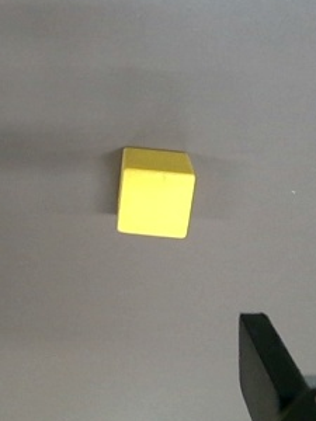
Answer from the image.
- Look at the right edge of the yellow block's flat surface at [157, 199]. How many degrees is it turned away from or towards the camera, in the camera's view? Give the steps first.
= Normal (right, down, forward): x=-0.01, y=0.40, z=-0.92
Result: 0 degrees
